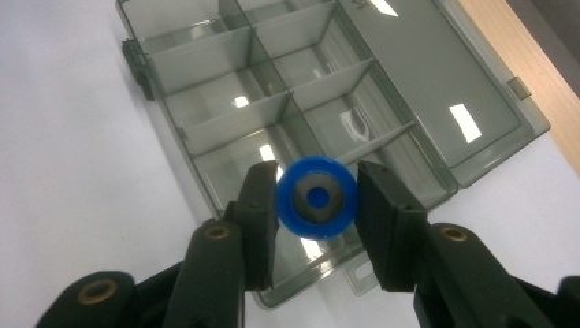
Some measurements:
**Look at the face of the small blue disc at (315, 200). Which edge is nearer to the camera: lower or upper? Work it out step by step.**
Normal (right, down, forward): (-0.01, 0.16, -0.99)
Result: Upper

